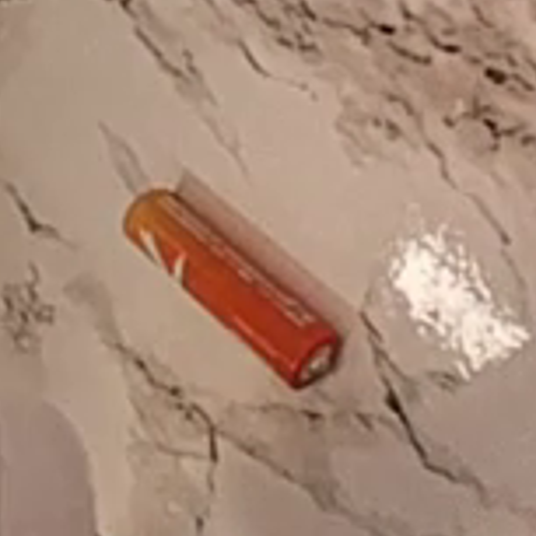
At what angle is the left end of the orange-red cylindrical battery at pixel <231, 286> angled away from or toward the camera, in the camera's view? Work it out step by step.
Ends: left <133, 202>; right <330, 370>
Axis, right to left (right, down, forward): (-0.69, -0.56, 0.45)
Result: Away from the camera by 28°.

